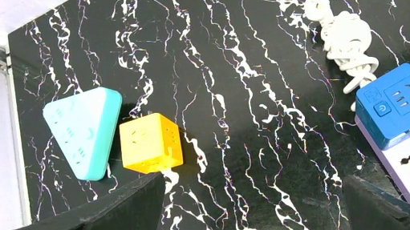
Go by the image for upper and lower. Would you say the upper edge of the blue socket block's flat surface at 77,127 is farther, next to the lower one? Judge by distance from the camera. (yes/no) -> Yes
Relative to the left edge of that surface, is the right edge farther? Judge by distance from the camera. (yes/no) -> No
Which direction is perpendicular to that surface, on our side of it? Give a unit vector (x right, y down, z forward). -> x=-0.50, y=-0.22, z=-0.84
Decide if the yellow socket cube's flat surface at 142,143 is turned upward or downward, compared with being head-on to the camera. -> Up
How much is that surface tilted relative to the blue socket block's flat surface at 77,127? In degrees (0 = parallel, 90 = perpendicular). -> 10°
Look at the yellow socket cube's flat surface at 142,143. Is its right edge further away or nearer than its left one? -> Nearer
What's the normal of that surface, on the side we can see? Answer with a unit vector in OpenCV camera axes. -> x=-0.38, y=-0.33, z=-0.86
